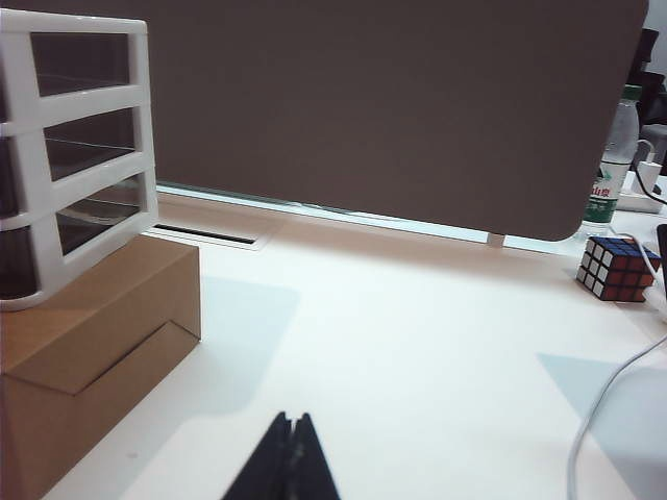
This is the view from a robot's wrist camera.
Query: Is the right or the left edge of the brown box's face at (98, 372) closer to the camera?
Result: left
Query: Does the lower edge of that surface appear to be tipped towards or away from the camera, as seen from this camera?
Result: away
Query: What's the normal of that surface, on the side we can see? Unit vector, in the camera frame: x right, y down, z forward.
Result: x=0.95, y=0.19, z=-0.24
